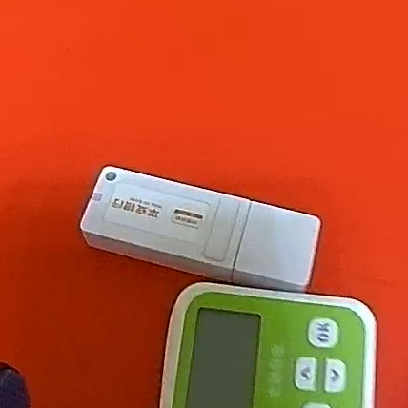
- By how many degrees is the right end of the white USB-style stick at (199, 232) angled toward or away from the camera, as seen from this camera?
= 7 deg toward the camera.
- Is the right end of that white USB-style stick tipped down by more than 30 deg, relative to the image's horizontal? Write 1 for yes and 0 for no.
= 0
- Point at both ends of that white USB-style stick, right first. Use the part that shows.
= (313, 262) and (86, 201)
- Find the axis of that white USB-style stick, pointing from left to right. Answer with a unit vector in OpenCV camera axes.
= x=0.96, y=0.25, z=-0.12
